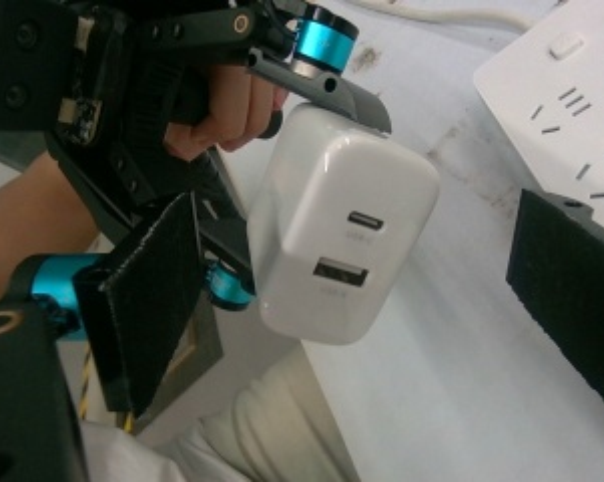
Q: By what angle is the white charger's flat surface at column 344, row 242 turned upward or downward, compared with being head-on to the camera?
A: 23 degrees downward
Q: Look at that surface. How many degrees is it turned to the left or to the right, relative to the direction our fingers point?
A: 2 degrees to the right
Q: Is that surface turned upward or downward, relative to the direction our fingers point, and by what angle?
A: 5 degrees downward
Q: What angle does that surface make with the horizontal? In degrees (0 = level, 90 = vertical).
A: 66 degrees
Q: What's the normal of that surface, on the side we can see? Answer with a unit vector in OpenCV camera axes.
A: [0.00, 0.39, -0.92]
